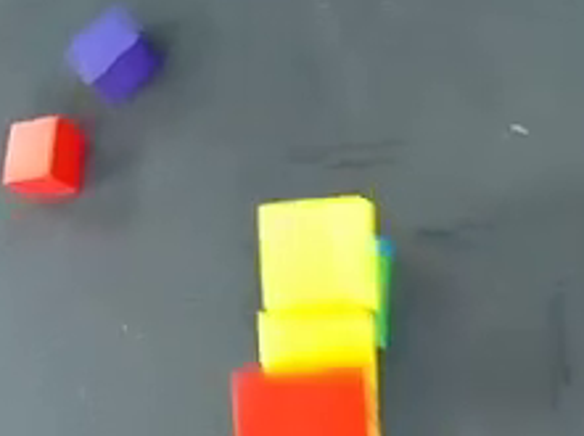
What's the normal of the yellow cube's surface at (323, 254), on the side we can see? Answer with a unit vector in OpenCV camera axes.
[-0.16, -0.17, -0.97]
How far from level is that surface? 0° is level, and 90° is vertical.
2°
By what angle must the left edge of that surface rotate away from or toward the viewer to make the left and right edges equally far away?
turn it 6° toward the viewer
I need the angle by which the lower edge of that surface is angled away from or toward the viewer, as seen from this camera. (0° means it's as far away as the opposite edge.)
6° toward the viewer
